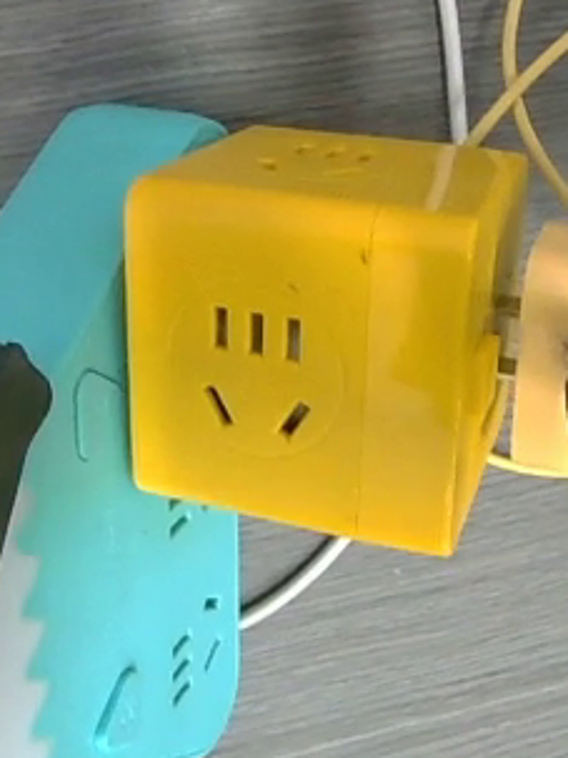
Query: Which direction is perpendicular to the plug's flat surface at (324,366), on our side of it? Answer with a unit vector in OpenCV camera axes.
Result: (-0.34, 0.37, -0.87)
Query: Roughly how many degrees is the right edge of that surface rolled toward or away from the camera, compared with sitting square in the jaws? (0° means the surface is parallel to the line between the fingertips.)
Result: Toward by 19°.
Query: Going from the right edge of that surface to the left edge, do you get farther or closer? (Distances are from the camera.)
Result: Farther.
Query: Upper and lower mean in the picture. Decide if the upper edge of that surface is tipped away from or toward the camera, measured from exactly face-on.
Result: Toward.
